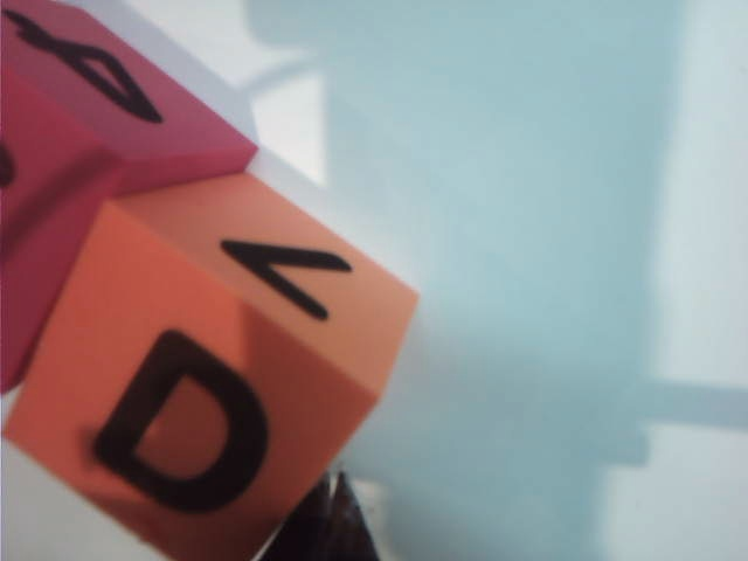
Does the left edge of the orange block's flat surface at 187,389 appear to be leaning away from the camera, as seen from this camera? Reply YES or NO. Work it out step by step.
Normal (right, down, forward): (-0.19, 0.21, -0.96)
Result: YES
